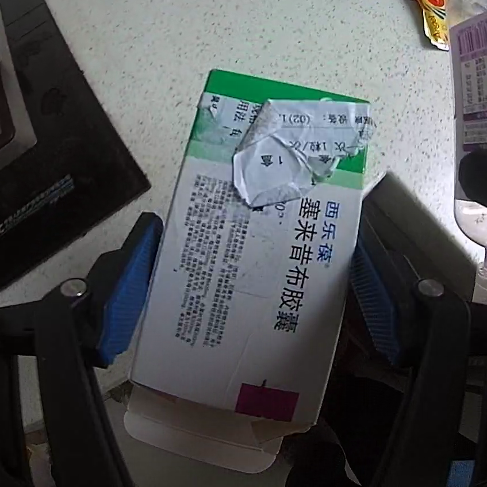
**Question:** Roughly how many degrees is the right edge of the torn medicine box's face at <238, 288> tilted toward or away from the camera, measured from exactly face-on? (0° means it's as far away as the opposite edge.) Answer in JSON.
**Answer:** {"direction": "toward", "degrees": 3}

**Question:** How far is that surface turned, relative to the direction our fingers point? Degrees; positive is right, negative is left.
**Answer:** -3

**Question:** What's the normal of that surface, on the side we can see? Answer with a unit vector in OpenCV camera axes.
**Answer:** (-0.04, -0.11, -0.99)

